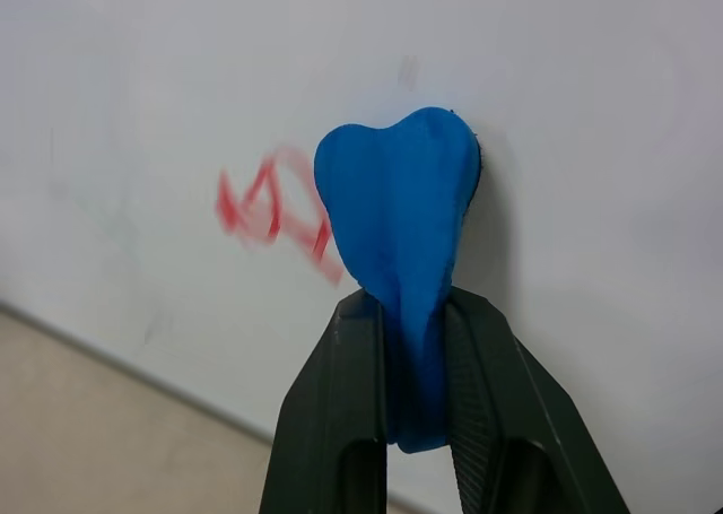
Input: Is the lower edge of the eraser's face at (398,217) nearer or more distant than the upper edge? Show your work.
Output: Normal (right, down, forward): (-0.34, -0.11, -0.93)
Result: nearer
